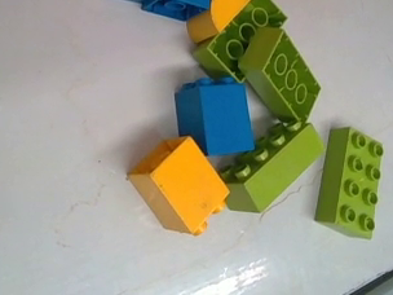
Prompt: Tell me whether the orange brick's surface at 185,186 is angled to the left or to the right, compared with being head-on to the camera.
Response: to the right

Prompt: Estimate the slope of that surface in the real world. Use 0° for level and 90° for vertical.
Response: 2 deg

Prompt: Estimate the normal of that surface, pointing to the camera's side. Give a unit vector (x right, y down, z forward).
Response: (0.47, -0.02, -0.88)

